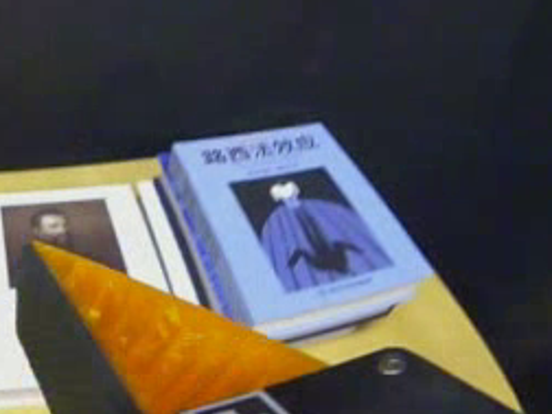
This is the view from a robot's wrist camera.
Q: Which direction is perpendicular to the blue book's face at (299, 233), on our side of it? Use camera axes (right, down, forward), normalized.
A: [0.23, -0.71, -0.66]
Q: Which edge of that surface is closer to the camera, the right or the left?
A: The left edge
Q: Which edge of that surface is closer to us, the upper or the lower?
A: The lower edge
